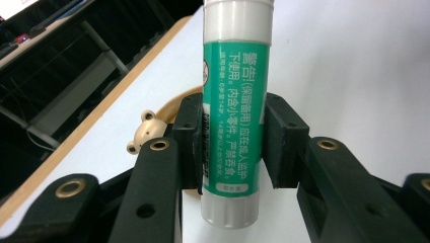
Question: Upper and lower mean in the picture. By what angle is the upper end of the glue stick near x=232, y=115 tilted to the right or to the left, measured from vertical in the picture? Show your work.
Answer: Ends: upper x=235, y=0; lower x=228, y=228
Result: 2 deg right.

